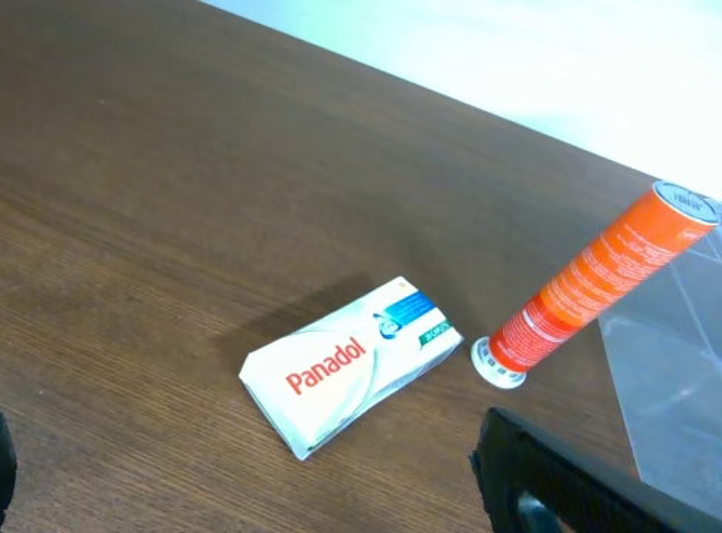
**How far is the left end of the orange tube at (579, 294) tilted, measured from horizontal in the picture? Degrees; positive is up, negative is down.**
-39

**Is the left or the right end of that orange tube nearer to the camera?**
right

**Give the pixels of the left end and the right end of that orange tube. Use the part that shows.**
(481, 374) and (699, 196)

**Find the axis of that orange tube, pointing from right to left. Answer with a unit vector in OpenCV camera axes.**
(-0.38, 0.64, 0.67)

